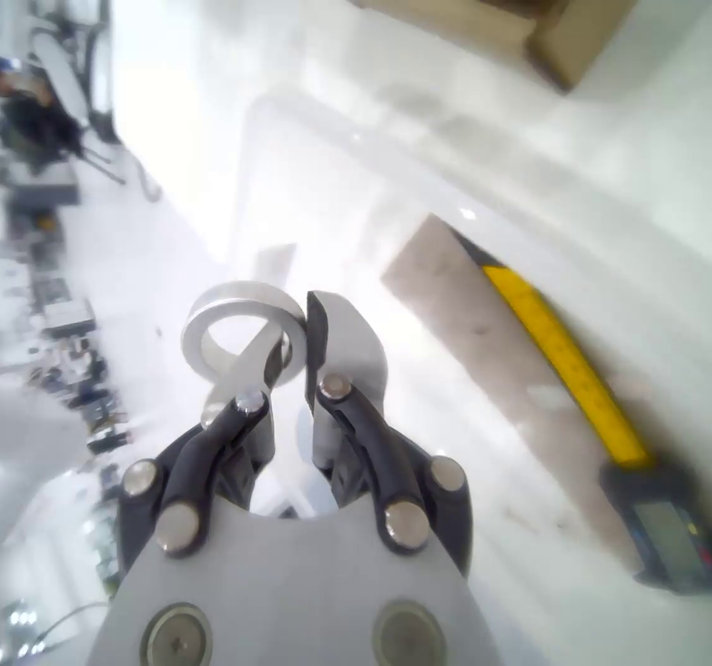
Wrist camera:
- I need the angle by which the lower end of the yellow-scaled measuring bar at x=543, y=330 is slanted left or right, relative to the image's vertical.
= right by 37°
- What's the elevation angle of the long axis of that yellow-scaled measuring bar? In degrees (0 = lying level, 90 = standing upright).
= 0°
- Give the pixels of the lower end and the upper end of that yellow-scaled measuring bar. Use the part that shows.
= x=641, y=468 and x=459, y=224
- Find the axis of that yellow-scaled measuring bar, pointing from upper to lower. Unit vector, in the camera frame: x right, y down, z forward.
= (0.53, 0.84, -0.13)
